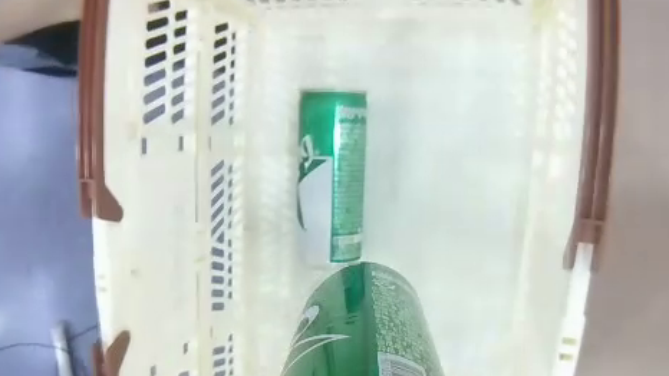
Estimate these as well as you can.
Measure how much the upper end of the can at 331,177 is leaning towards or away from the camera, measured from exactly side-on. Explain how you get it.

Ends: upper 331,90; lower 332,264
Axis, lower to upper (right, down, forward): (0.00, -1.00, -0.10)
Result: towards the camera by 4 degrees

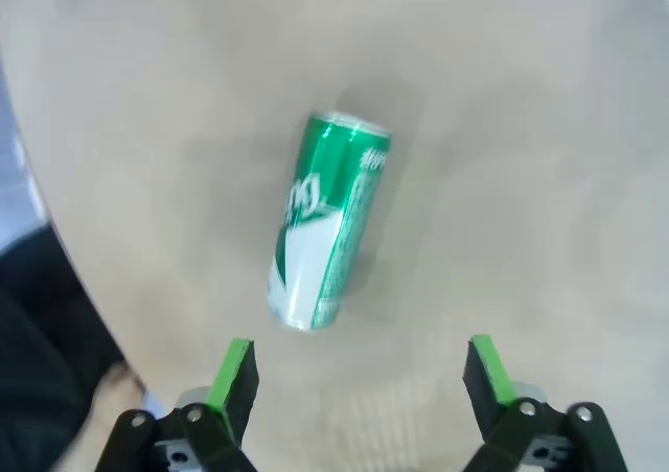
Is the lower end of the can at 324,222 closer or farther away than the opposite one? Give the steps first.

Ends: lower 298,328; upper 350,115
Axis, upper to lower (right, down, forward): (-0.24, 0.92, 0.30)
Result: farther away

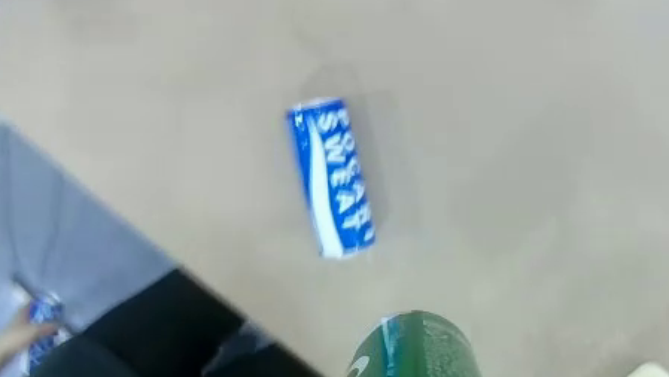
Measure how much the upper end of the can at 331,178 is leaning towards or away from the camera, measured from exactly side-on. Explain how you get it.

Ends: upper 315,100; lower 348,255
Axis, lower to upper (right, down, forward): (-0.21, -0.97, -0.12)
Result: towards the camera by 6 degrees

